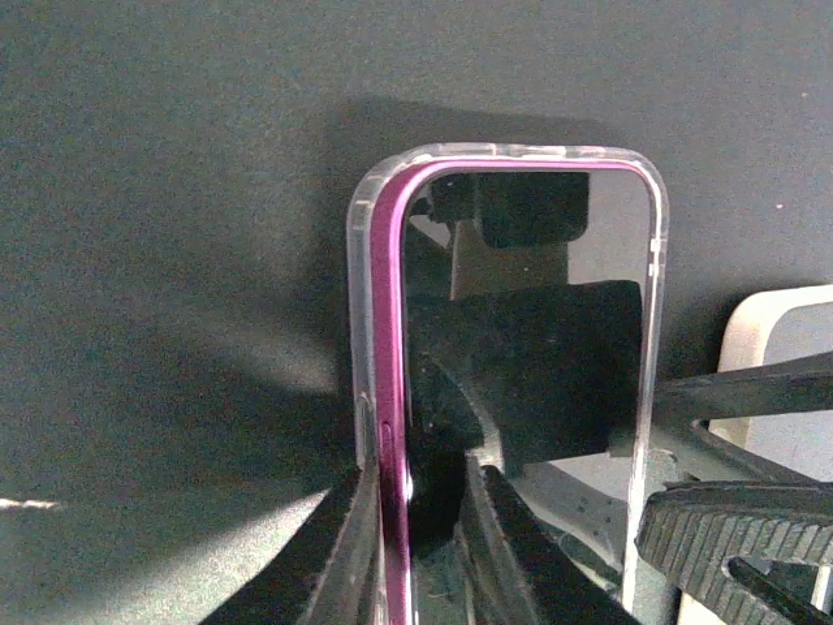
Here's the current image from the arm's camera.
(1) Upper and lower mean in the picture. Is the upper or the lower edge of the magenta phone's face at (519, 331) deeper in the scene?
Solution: lower
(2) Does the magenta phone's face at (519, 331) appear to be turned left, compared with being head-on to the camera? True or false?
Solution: false
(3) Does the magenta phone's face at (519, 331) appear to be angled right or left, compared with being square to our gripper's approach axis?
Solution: right
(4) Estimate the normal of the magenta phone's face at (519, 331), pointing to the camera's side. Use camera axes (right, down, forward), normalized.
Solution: [0.47, 0.18, -0.86]
